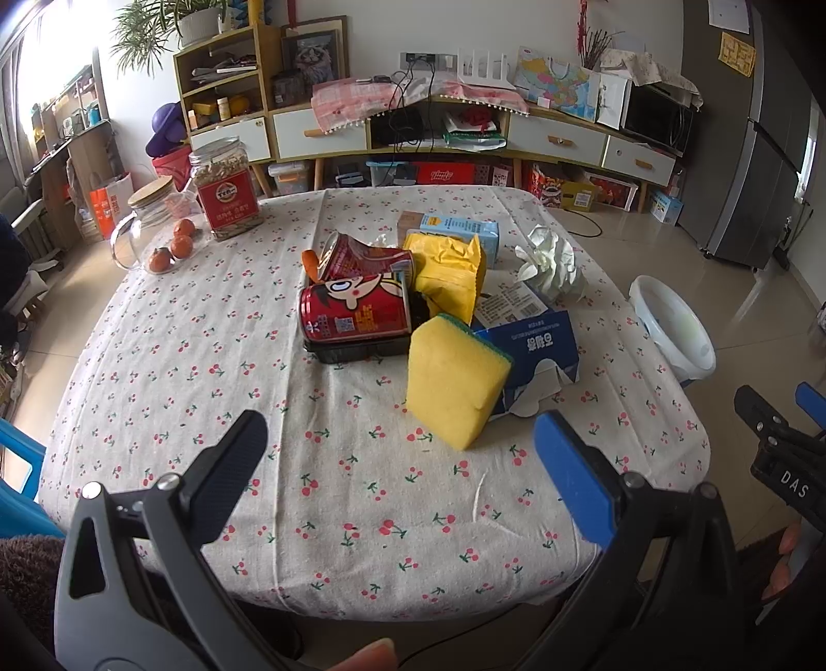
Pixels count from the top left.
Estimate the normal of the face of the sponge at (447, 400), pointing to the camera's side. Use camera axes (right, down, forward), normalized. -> (-0.64, 0.51, -0.58)
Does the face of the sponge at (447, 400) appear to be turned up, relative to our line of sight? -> nope
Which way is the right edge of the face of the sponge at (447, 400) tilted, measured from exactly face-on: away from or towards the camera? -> towards the camera
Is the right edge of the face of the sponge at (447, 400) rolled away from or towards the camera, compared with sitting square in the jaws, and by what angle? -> 42 degrees towards the camera
